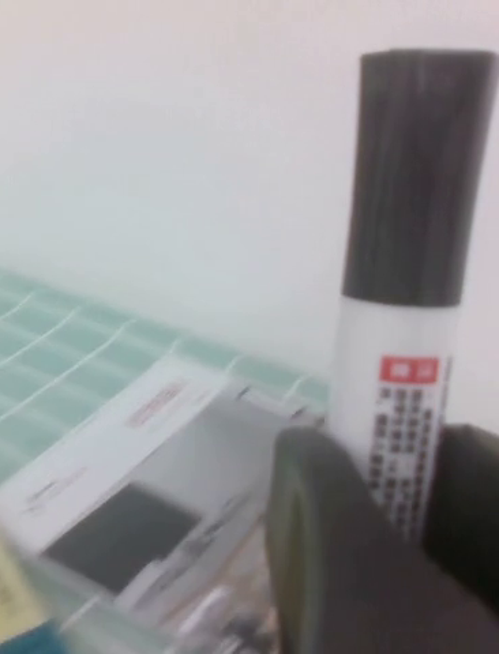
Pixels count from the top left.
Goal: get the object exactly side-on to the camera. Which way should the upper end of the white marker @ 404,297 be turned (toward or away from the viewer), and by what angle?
turn it 7 degrees away from the viewer
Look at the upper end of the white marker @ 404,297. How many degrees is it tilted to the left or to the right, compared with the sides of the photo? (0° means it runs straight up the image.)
6 degrees to the right
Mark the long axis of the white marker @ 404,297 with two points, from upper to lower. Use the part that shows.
429,49 and 380,534
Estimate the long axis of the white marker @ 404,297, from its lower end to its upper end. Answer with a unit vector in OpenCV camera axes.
[0.07, -0.99, -0.15]
